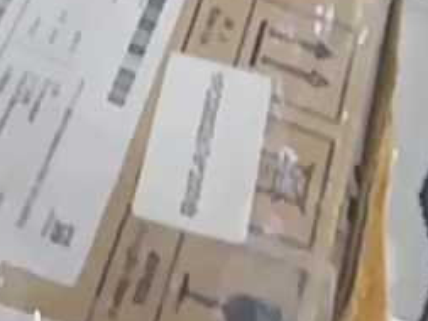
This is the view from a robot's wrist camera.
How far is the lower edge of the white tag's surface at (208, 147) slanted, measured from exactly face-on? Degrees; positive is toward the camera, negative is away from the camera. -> 23
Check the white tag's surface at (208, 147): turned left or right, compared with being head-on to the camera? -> Right.
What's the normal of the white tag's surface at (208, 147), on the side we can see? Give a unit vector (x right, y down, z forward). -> x=0.23, y=-0.36, z=-0.90
